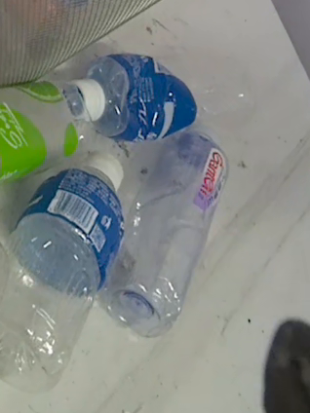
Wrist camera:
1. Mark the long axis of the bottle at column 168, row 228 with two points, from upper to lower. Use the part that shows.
column 202, row 131 and column 132, row 330
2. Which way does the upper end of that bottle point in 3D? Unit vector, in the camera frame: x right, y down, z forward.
(0.32, -0.72, 0.62)
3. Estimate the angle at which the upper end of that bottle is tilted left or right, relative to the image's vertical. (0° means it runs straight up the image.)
19° right
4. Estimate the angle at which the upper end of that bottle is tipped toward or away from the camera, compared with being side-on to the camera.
38° away from the camera
